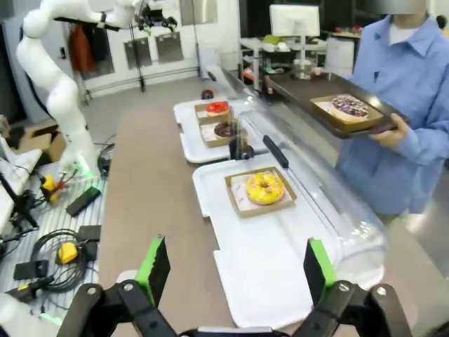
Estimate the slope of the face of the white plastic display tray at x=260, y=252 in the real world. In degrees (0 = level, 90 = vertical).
1°
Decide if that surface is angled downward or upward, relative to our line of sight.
Upward
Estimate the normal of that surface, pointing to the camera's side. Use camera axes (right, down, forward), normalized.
x=-0.08, y=-0.79, z=-0.61
